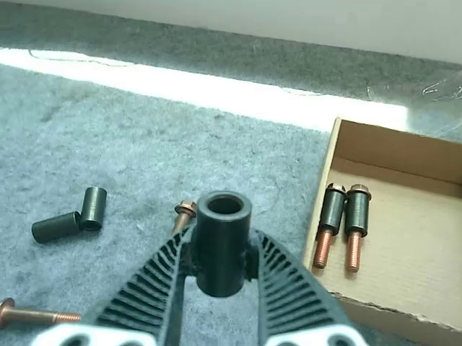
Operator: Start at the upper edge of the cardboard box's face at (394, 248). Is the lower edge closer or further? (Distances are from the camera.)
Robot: Closer.
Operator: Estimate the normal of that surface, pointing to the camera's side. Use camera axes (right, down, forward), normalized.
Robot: [-0.04, -0.61, -0.79]
